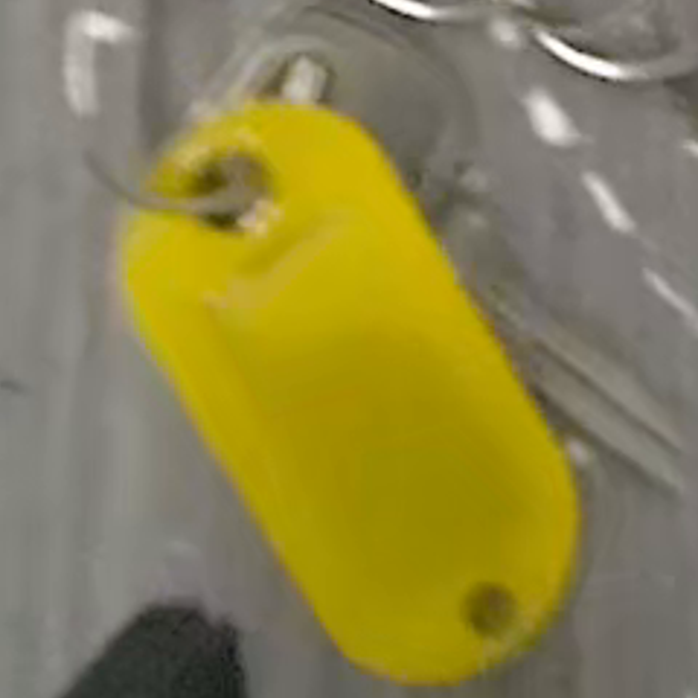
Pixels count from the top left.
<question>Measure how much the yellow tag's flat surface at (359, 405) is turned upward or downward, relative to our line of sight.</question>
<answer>Down by 15 deg.</answer>
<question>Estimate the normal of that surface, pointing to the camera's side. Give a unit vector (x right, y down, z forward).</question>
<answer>[0.07, 0.24, -0.97]</answer>
